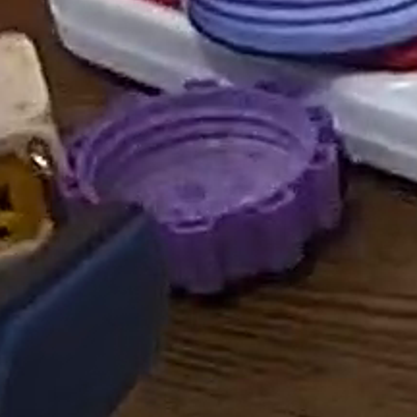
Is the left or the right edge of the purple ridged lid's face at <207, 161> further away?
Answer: Left
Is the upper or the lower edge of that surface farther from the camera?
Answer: Upper
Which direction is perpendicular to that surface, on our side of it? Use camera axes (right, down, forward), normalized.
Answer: (-0.16, -0.80, -0.57)
